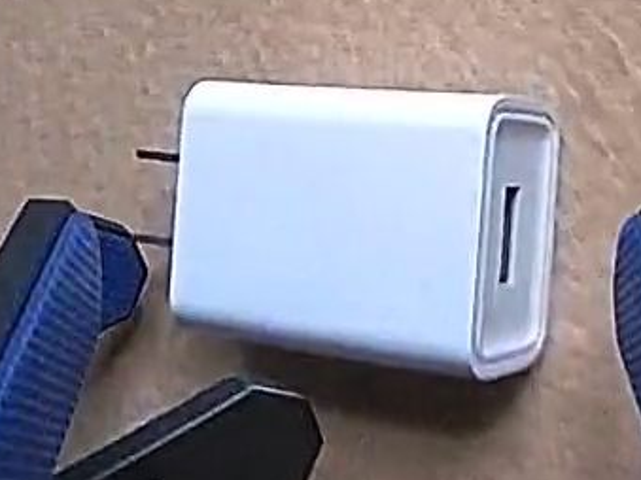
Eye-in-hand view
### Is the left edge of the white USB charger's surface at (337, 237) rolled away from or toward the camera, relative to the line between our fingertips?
away

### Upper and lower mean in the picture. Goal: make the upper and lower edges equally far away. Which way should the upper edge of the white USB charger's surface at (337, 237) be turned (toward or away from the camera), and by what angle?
turn it 2 degrees away from the camera

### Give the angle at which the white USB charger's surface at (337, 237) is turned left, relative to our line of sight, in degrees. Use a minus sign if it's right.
32

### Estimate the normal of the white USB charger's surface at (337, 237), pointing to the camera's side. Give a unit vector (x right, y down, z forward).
(-0.55, 0.03, -0.84)

